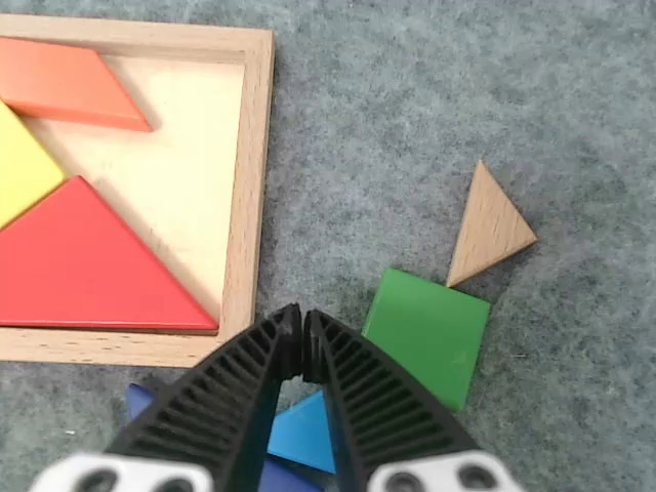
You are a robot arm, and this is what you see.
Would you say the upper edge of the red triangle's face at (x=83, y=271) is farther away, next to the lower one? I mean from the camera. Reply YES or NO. YES
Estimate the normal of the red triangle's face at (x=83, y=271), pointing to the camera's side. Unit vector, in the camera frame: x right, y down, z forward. (0.07, -0.25, -0.97)
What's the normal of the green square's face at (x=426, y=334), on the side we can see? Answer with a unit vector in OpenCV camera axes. (0.00, -0.28, -0.96)
